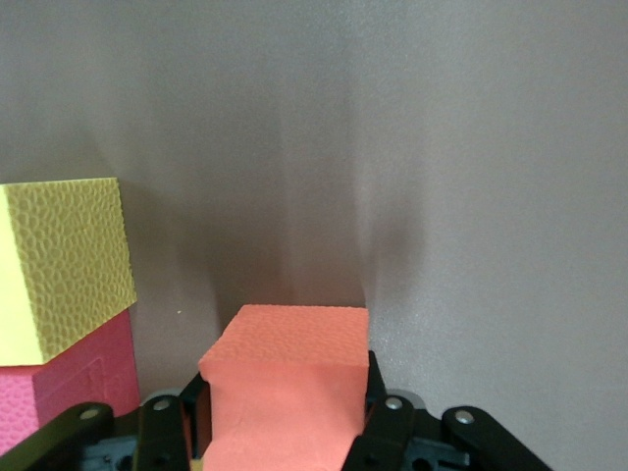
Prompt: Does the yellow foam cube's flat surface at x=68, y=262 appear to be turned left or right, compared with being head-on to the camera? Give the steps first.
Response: Normal (right, down, forward): x=0.99, y=-0.06, z=-0.09
Result: right

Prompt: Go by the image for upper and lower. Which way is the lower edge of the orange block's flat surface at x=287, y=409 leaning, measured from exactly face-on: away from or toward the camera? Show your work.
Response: Normal (right, down, forward): x=-0.09, y=0.16, z=-0.98
Result: away from the camera

